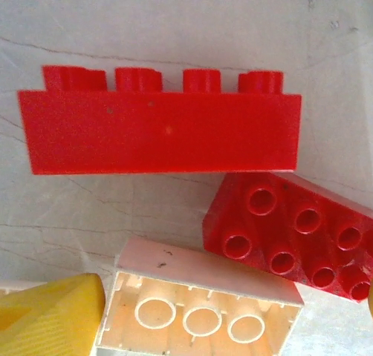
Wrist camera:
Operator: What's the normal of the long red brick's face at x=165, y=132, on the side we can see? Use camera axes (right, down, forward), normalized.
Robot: x=-0.01, y=0.29, z=-0.96
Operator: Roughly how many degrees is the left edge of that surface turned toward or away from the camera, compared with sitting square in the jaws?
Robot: 8° toward the camera
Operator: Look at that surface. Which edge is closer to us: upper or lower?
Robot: the upper edge
